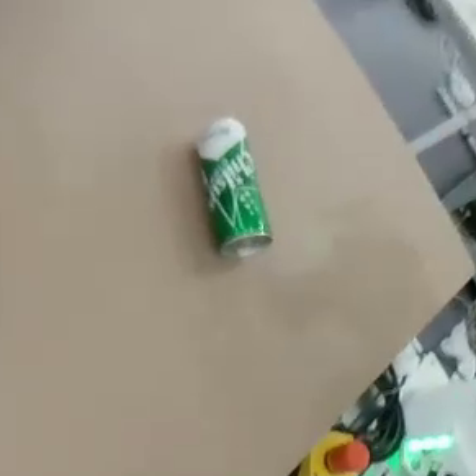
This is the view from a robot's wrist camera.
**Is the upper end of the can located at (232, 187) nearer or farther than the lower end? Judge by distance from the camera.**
farther

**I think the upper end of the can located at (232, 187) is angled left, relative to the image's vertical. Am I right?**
yes

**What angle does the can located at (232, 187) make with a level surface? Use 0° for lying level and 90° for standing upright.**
0°

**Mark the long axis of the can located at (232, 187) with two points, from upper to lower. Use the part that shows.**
(215, 119) and (249, 255)

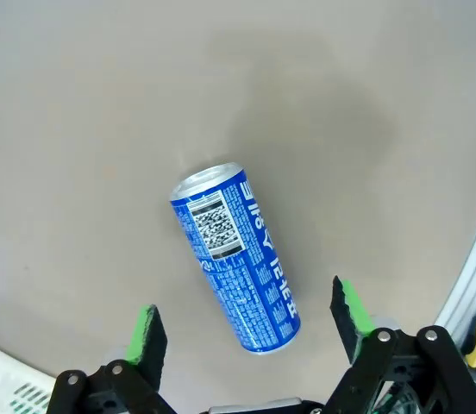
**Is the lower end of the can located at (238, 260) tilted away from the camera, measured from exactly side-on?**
yes

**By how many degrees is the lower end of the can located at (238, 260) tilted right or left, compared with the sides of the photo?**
right by 23°

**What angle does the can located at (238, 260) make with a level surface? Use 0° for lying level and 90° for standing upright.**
1°

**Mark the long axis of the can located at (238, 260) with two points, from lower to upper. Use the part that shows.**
(277, 350) and (201, 171)

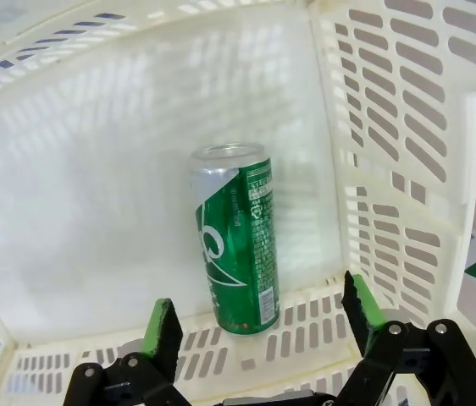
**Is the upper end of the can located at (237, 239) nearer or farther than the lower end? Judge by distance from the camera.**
nearer

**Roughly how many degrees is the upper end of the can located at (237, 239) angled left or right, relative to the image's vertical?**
left by 6°

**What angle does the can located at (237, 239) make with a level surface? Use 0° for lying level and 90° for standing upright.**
0°

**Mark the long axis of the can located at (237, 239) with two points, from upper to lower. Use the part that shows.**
(227, 144) and (247, 334)

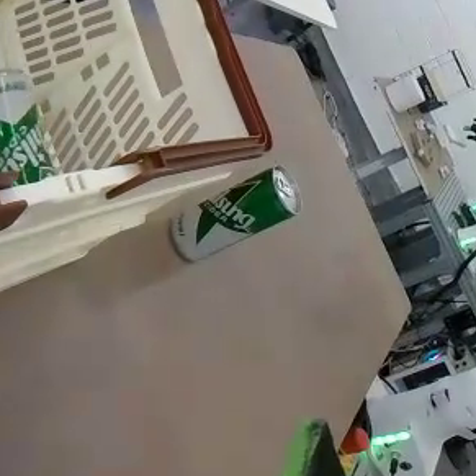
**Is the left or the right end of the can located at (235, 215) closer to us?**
right

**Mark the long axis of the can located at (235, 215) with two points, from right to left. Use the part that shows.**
(295, 187) and (175, 245)

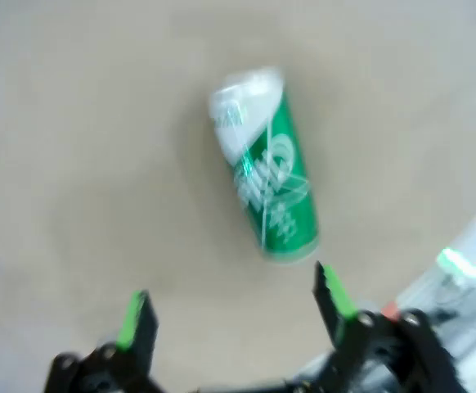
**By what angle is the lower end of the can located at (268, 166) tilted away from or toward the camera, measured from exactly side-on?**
away by 19°

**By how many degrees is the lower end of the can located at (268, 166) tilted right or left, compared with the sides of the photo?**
right by 18°

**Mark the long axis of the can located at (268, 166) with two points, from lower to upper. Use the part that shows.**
(296, 259) and (236, 73)

